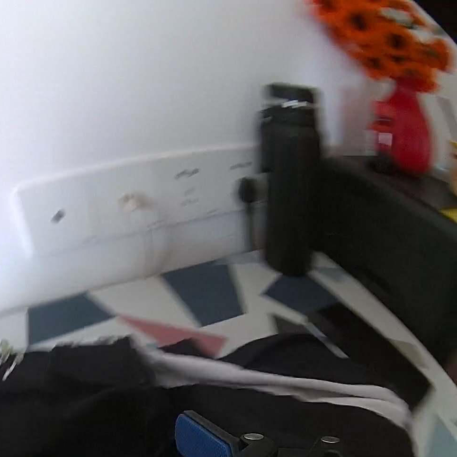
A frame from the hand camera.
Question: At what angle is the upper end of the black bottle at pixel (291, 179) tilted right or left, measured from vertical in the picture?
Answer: 1 degree right

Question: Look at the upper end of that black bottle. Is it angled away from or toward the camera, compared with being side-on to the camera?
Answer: toward

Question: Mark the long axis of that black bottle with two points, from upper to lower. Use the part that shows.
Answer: (288, 84) and (283, 274)

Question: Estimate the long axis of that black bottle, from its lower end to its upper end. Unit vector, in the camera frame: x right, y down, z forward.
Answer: [0.04, -0.93, -0.36]

